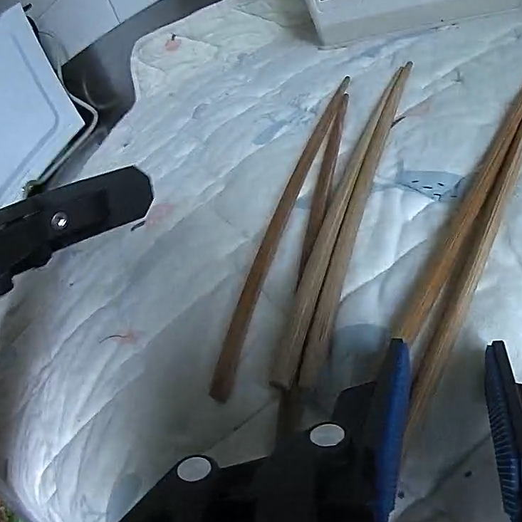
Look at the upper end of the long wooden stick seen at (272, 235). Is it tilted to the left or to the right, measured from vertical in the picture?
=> Right.
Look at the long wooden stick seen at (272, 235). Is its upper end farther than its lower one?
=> Yes.
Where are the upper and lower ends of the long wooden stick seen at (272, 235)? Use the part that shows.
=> (347, 77) and (215, 400)
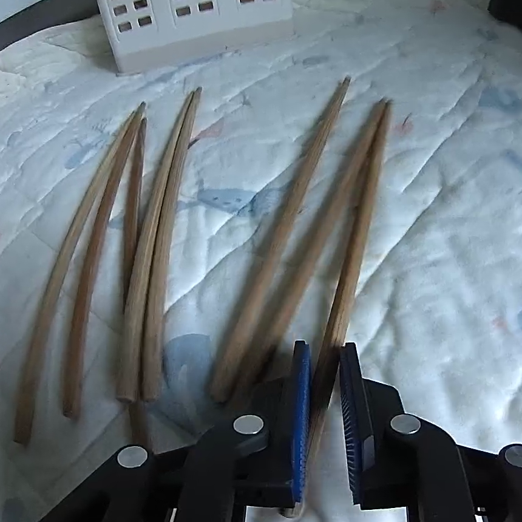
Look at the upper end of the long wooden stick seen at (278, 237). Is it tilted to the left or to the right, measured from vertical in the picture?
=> Right.
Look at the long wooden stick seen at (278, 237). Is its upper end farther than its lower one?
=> Yes.
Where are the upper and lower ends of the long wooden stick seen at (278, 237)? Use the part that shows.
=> (347, 77) and (216, 401)
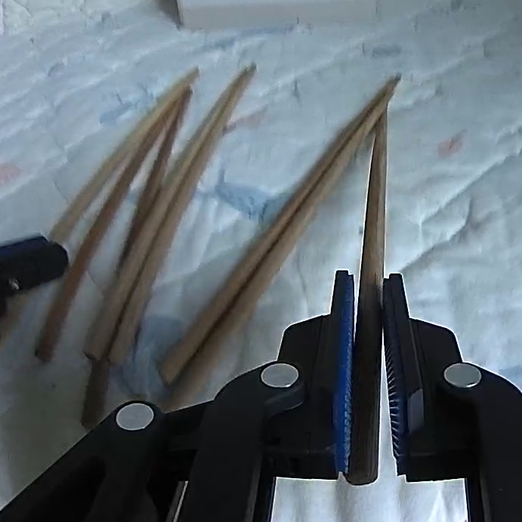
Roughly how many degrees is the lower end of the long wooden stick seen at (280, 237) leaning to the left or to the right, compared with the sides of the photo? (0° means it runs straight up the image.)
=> 36 deg left.
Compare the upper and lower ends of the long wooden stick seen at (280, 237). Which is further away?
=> Upper.
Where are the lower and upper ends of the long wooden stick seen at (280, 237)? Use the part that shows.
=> (164, 397) and (400, 78)
